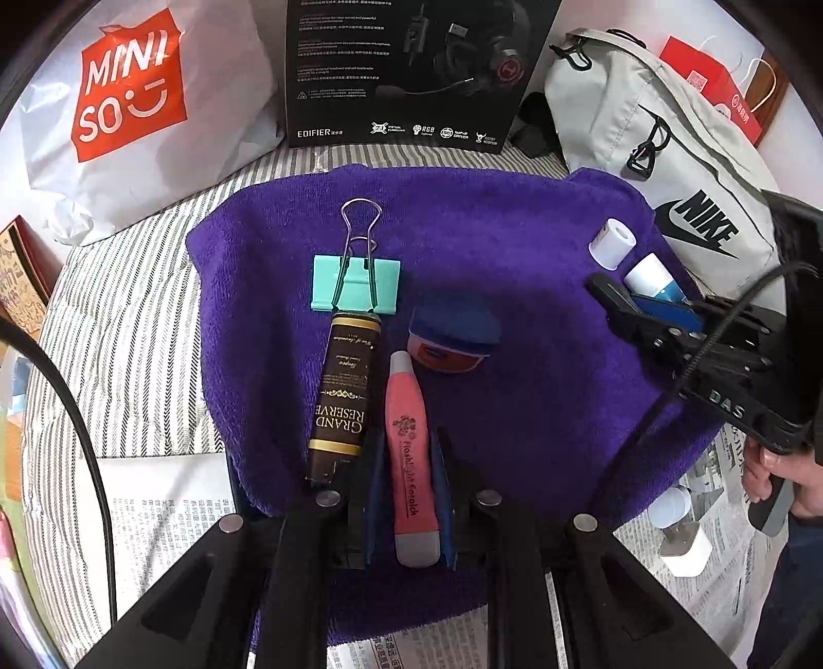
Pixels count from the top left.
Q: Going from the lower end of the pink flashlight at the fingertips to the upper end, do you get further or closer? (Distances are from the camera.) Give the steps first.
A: Ends: upper (401, 351); lower (420, 568)
Axis, lower to upper (right, down, forward): x=-0.09, y=-0.85, z=0.52
Result: Further.
